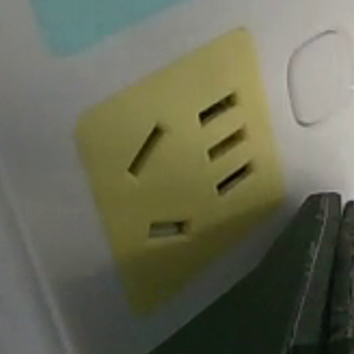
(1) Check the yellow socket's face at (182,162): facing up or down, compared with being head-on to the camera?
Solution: down
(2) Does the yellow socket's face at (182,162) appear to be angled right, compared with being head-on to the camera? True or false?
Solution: true
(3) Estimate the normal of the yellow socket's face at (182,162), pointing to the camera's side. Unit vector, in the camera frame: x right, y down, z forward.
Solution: [0.65, 0.23, -0.72]
